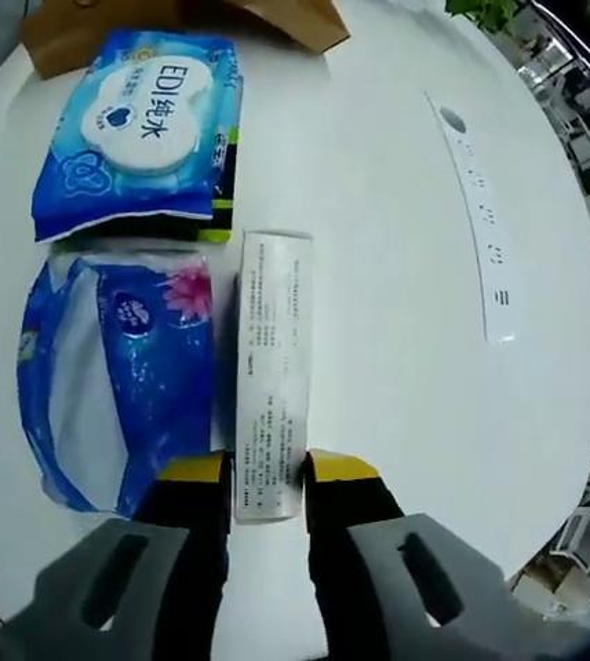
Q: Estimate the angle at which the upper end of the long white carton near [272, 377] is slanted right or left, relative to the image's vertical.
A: 2 degrees right
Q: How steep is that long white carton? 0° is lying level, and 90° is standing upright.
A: 2 degrees
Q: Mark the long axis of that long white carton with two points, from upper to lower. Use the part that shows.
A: [277, 232] and [266, 521]
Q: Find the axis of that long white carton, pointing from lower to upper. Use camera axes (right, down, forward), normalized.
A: x=0.03, y=-1.00, z=0.03
